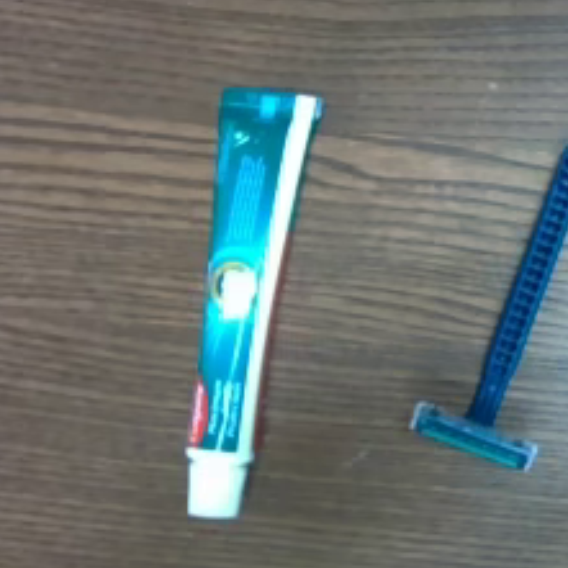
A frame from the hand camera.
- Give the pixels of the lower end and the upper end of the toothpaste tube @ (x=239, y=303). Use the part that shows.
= (x=211, y=518) and (x=269, y=85)
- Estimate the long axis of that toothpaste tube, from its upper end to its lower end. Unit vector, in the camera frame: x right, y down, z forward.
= x=-0.14, y=0.98, z=-0.16
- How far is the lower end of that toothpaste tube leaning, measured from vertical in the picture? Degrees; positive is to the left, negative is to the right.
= 8
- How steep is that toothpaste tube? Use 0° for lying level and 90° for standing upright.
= 6 degrees
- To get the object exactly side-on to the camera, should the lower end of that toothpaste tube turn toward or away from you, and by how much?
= Turn it 8 degrees away from me
